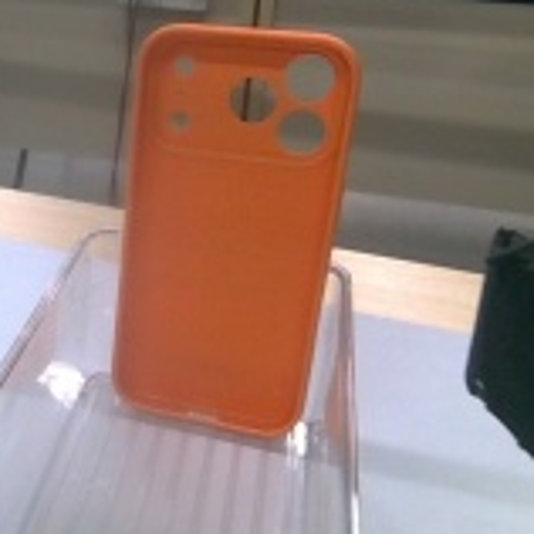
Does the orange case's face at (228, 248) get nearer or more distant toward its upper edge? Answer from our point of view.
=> nearer
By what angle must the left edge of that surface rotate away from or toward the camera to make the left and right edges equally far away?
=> turn it 4 deg toward the camera
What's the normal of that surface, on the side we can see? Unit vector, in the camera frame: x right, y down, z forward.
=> [-0.02, 0.32, -0.95]
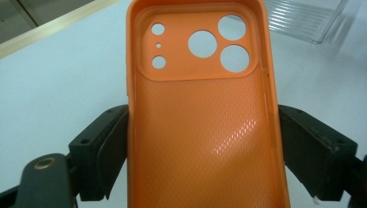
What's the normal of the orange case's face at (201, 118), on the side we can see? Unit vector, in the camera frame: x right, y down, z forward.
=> [0.01, -0.16, -0.99]
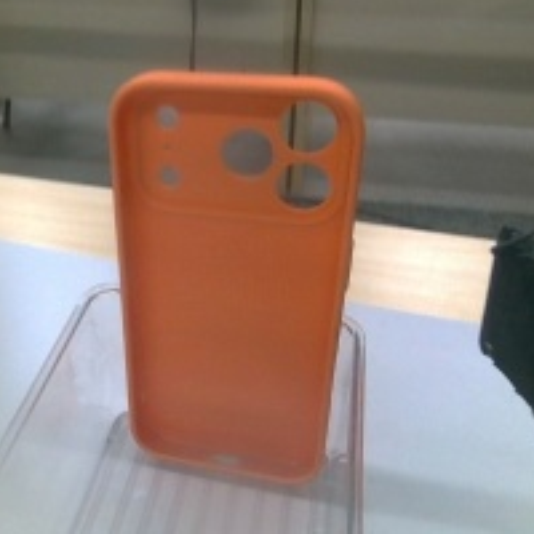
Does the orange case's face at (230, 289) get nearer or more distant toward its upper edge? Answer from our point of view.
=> nearer
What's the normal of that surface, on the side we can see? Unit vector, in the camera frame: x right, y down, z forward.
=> [-0.09, 0.48, -0.87]
